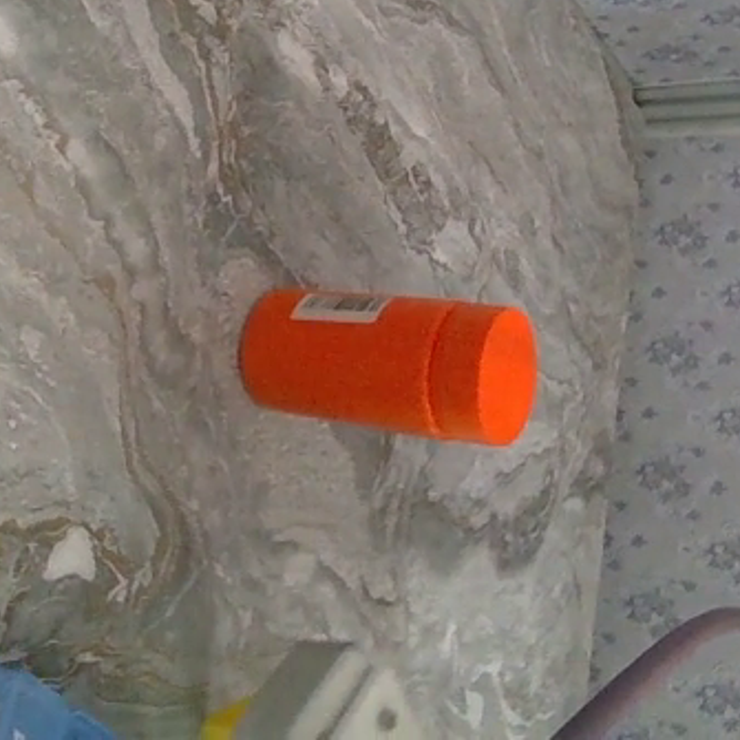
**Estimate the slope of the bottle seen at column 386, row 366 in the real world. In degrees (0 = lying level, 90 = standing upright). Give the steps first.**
Ends: left column 238, row 347; right column 538, row 384
Axis, right to left (right, down, forward): (-0.86, -0.11, 0.50)
Up: (0.84, 0.11, -0.53)
Result: 88°

